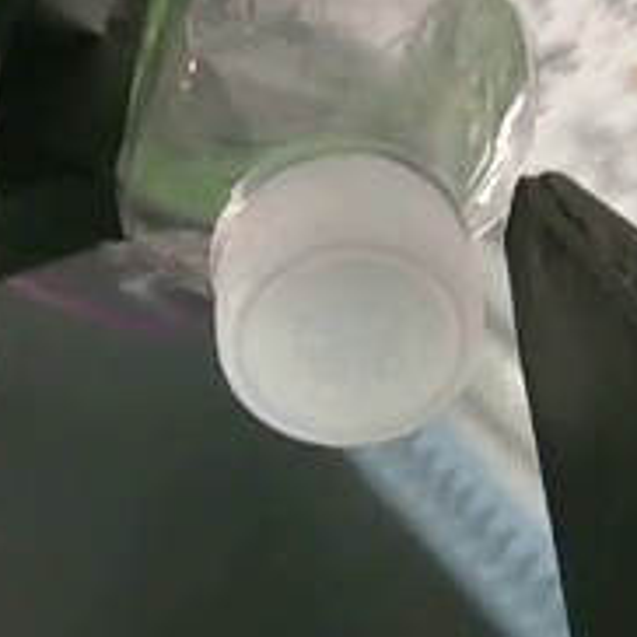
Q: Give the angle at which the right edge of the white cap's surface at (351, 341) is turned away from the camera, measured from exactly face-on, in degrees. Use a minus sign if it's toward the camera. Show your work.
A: Normal (right, down, forward): [0.01, 0.51, -0.86]
Result: 2
